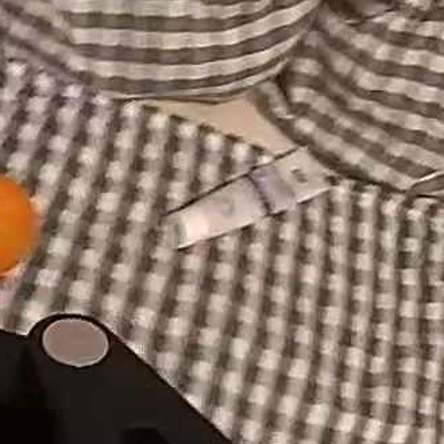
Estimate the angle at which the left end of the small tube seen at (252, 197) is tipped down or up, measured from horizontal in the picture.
down by 24 deg
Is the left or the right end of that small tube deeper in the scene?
the right end
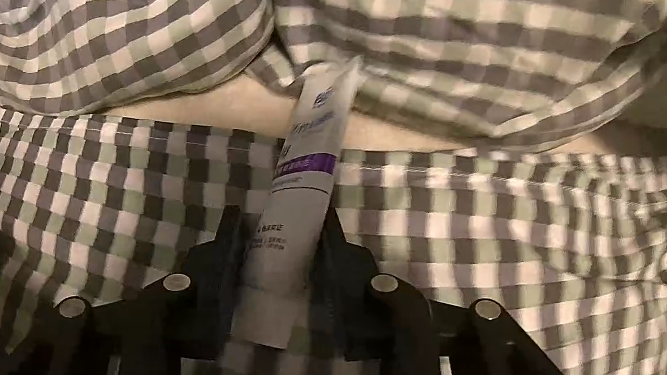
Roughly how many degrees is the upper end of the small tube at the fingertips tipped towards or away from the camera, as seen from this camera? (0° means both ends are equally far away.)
away from the camera by 25 deg
